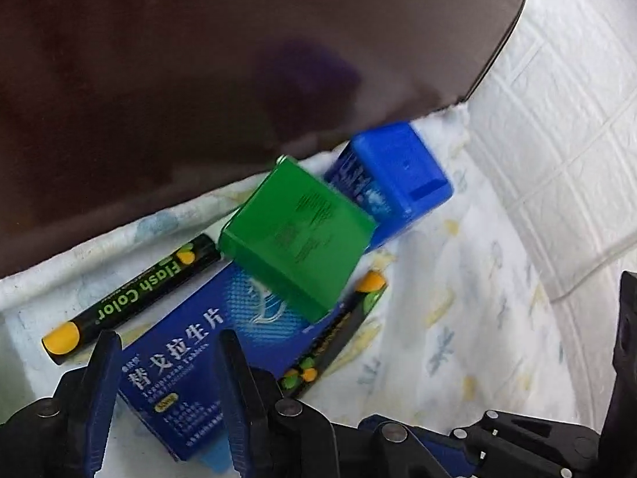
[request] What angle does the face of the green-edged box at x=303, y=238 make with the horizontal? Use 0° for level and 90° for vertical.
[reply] 2°
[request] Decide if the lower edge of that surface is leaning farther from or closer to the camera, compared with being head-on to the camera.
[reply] Closer to the camera
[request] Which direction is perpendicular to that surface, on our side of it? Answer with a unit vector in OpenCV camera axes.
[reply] (0.42, -0.43, -0.80)
